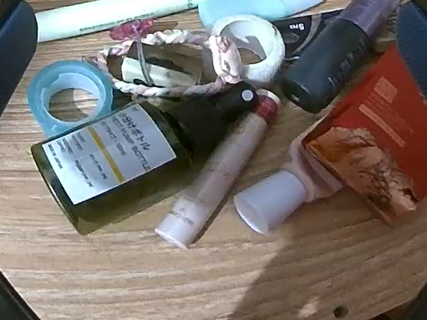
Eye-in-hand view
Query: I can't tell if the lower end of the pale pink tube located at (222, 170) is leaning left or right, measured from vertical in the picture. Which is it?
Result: left
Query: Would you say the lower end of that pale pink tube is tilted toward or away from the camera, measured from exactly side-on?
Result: toward the camera
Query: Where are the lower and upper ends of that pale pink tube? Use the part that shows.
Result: (168, 241) and (273, 94)
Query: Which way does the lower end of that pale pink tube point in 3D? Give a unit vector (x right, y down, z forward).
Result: x=-0.53, y=0.80, z=-0.28
